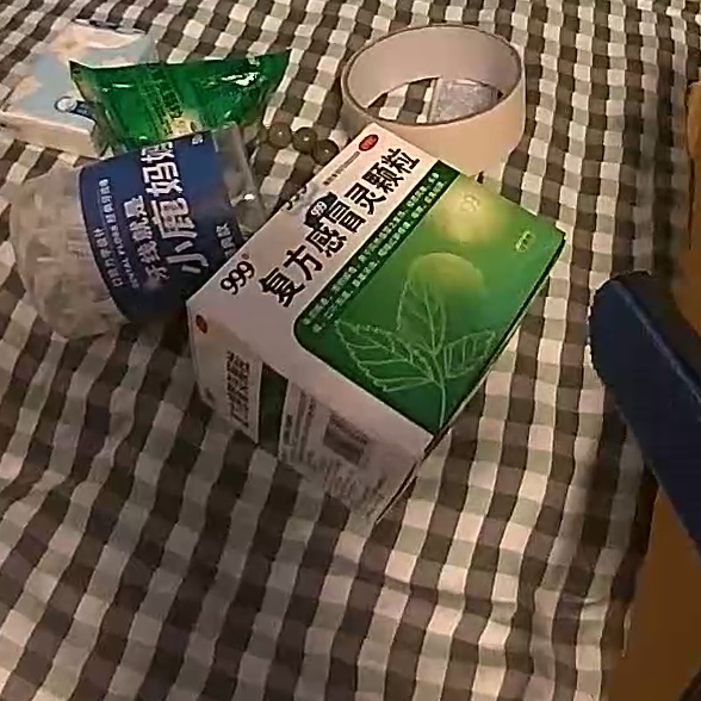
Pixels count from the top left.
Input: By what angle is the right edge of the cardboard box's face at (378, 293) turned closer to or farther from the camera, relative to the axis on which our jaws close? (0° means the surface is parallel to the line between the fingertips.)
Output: Farther by 3 degrees
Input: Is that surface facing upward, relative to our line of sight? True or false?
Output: True
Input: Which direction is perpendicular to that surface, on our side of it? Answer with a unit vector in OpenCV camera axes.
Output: x=0.13, y=-0.40, z=-0.91
